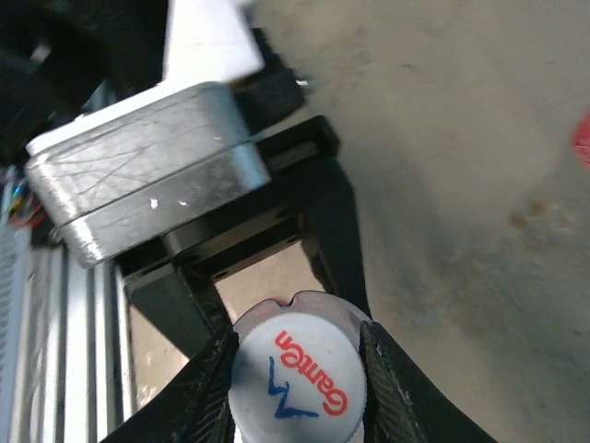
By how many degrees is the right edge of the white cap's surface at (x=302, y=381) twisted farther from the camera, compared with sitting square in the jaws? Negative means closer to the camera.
-3
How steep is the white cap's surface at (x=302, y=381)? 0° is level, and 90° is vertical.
9°
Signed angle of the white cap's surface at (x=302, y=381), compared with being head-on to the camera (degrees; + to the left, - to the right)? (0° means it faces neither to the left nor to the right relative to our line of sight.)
3
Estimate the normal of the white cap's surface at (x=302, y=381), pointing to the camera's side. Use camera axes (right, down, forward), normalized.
x=-0.08, y=-0.32, z=-0.94
